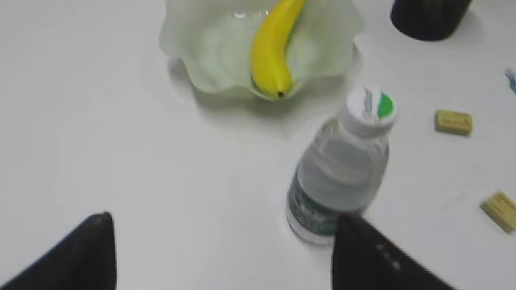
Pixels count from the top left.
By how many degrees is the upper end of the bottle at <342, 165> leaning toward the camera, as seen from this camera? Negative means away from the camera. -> 48
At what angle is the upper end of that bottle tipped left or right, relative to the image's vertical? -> right by 31 degrees
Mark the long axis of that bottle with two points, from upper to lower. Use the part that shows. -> <385, 93> and <299, 236>
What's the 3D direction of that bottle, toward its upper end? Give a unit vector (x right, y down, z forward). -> x=0.23, y=-0.63, z=-0.74
